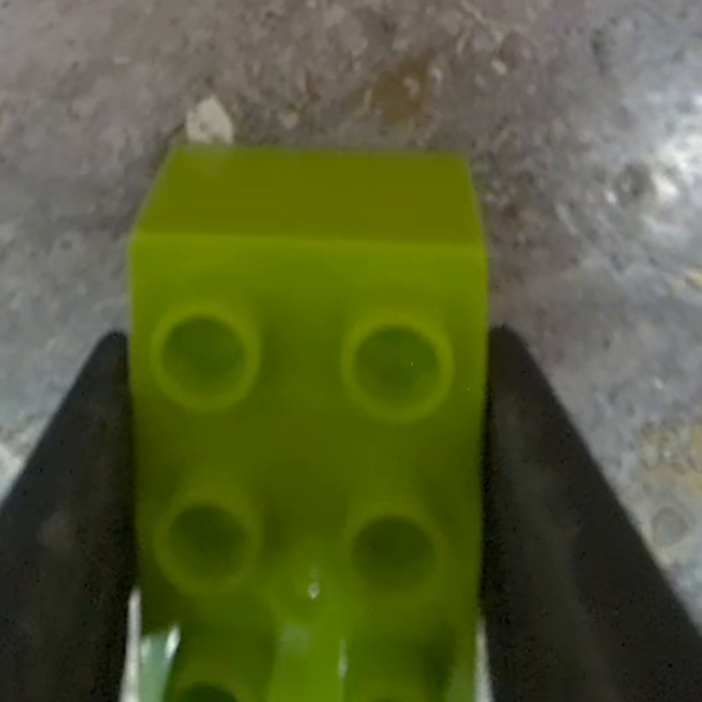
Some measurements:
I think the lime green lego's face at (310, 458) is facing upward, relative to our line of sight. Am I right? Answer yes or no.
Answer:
no
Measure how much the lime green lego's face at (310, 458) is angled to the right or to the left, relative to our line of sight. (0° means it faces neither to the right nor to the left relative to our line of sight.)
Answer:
left by 4°
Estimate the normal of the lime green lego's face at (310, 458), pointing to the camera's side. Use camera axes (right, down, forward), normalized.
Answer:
(-0.01, 0.47, -0.88)
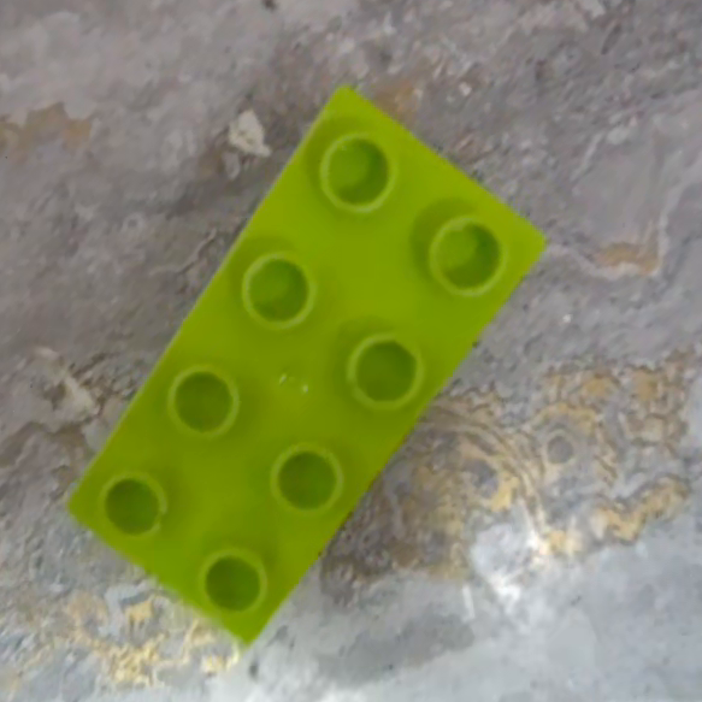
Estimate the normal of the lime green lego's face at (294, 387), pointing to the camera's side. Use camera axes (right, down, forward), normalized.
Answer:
(0.10, 0.13, -0.99)
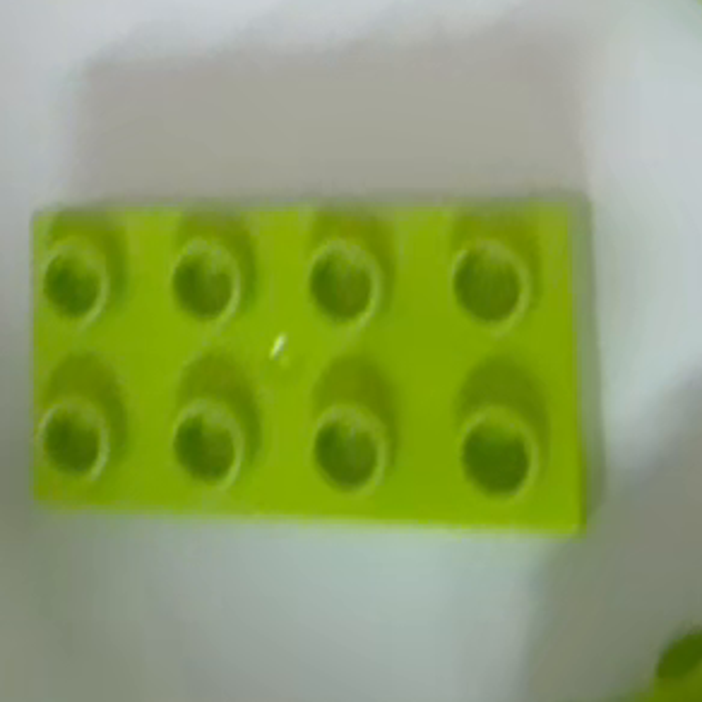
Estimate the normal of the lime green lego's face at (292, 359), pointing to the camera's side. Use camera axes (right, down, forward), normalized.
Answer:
(-0.22, 0.11, -0.97)
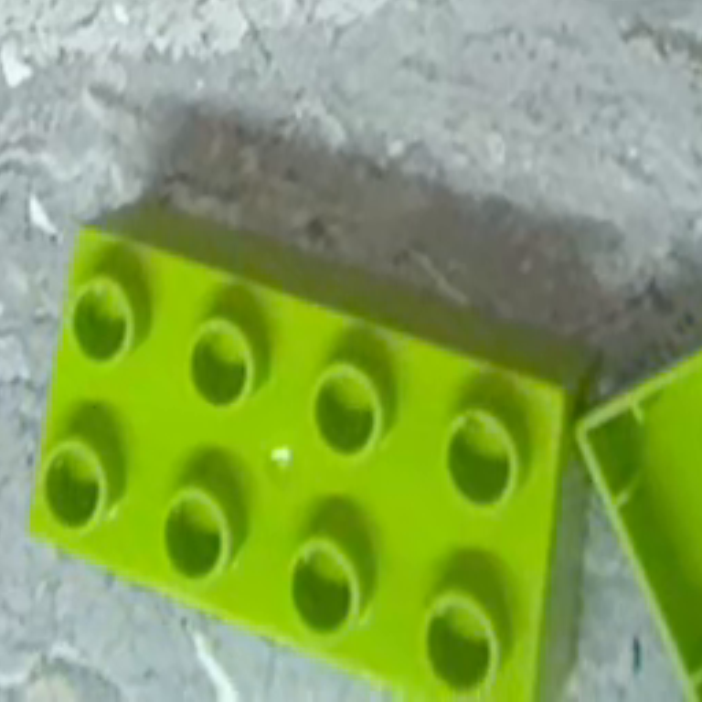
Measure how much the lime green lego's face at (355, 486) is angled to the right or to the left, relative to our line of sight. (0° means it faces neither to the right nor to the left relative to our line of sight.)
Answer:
left by 20°
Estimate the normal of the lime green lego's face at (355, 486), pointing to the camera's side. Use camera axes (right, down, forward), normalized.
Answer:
(-0.34, 0.18, -0.92)
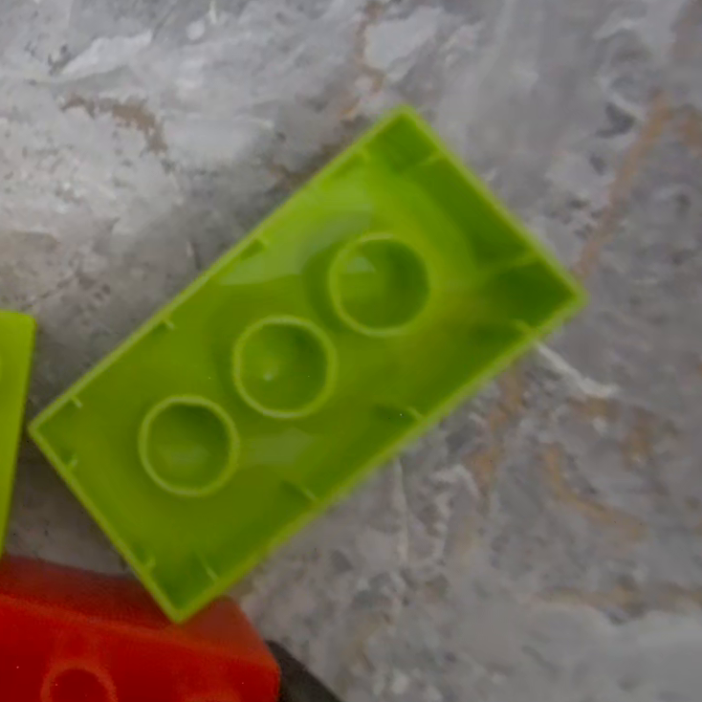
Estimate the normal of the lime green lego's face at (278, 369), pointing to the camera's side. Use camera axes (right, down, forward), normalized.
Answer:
(0.32, -0.02, -0.95)
